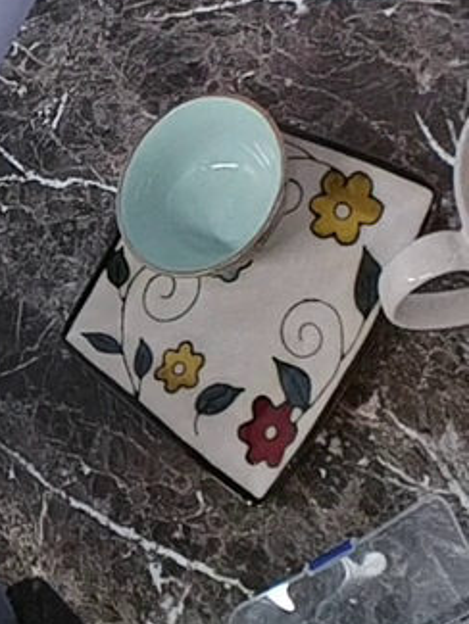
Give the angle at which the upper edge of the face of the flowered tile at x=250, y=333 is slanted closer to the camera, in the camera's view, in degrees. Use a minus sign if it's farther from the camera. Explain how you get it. Normal (right, down, forward): (-0.40, -0.32, -0.86)
Result: -19
